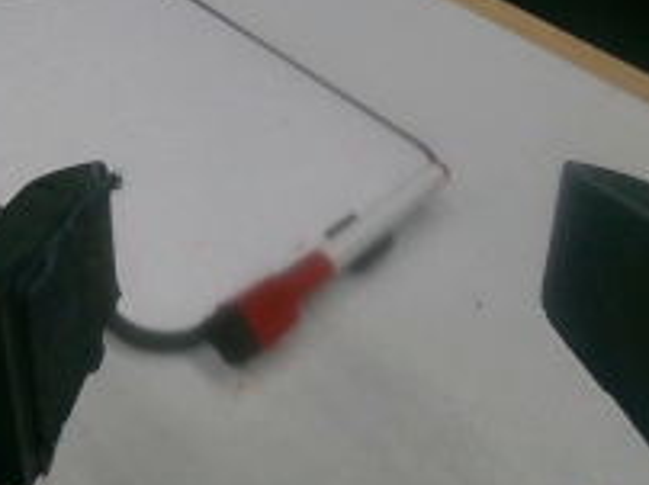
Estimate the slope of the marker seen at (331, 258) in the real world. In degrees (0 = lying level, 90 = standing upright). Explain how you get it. Ends: right (446, 166); left (215, 350)
Axis, left to right (right, down, forward): (0.53, -0.40, 0.75)
Up: (0.27, -0.71, -0.66)
Result: 4 degrees
